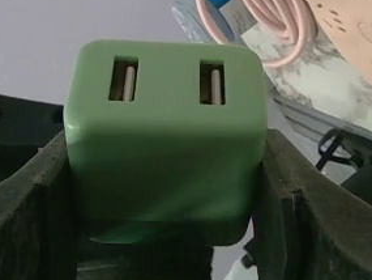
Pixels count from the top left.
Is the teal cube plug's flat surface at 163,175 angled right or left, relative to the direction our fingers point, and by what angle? 0 deg
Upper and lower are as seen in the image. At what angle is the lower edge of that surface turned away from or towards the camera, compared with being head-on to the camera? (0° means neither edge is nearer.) away from the camera by 50 deg
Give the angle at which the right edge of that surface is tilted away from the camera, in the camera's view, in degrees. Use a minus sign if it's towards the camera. -2
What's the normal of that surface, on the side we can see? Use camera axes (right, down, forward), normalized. (0.00, 0.73, -0.68)
